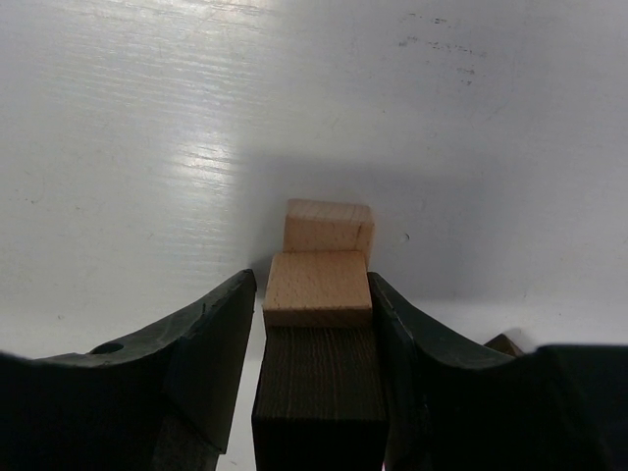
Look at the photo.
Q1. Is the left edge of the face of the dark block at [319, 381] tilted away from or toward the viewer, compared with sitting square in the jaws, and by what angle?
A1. 1° away

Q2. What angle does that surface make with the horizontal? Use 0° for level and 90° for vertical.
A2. 89°

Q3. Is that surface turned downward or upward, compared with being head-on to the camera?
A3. Up

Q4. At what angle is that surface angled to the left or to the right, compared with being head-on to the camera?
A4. 2° left

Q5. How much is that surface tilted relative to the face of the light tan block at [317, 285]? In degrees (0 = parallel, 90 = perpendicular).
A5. 2°

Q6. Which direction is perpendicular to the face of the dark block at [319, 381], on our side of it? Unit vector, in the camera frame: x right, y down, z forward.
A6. x=-0.04, y=-0.89, z=-0.46

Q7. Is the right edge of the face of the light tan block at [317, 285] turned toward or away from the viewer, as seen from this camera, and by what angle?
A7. 3° toward

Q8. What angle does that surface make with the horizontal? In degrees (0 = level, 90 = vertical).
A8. 89°

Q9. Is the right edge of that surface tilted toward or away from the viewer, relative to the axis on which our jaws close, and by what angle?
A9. 1° toward

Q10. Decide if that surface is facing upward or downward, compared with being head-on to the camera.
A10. Up

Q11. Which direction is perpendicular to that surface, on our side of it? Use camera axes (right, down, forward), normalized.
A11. x=-0.04, y=-0.87, z=-0.49

